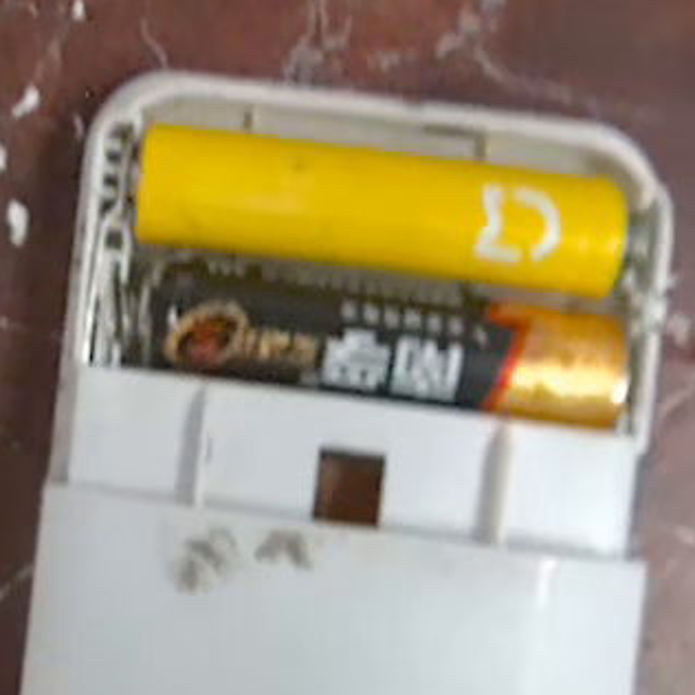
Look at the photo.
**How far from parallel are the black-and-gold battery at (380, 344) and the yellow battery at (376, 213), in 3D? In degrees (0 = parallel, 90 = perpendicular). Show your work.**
Ends: right (630, 380); left (142, 311)
Axis, left to right (right, down, forward): (0.98, 0.13, 0.13)
Other ends: right (625, 252); left (137, 175)
Other axis, left to right: (0.98, 0.15, 0.11)
Result: 2 degrees

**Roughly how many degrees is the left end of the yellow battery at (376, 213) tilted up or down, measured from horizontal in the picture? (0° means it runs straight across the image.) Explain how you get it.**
Ends: left (137, 175); right (625, 252)
Result: 9 degrees up

